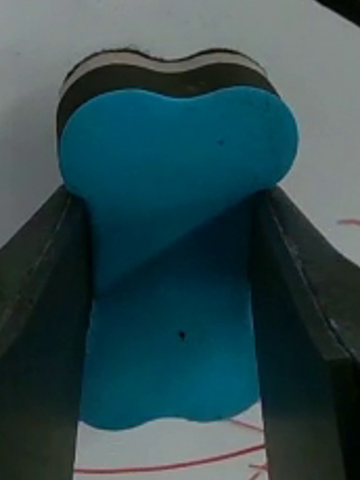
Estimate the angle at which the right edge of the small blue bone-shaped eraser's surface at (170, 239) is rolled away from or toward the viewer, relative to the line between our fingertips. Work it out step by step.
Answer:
Normal (right, down, forward): x=0.12, y=0.51, z=-0.85
Line between the fingertips: x=1.00, y=0.00, z=0.00
Result: 7° away from the viewer
